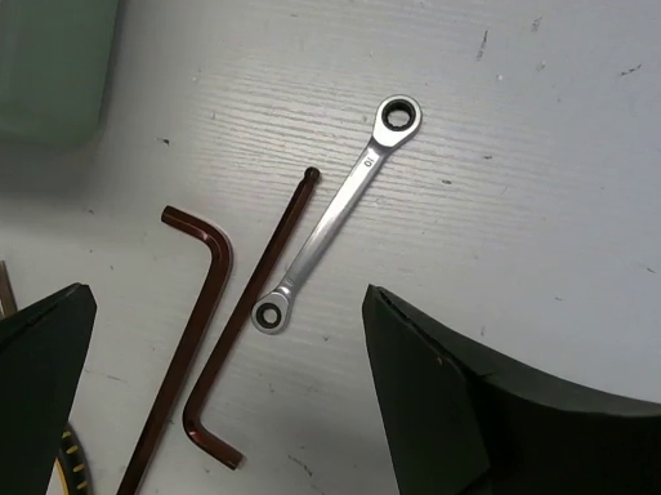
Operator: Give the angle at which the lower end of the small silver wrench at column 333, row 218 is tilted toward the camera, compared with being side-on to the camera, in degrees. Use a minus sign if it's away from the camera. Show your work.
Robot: Ends: lower column 260, row 331; upper column 411, row 98
Axis, upper to lower (right, down, forward): x=-0.54, y=0.84, z=0.05
Result: 0
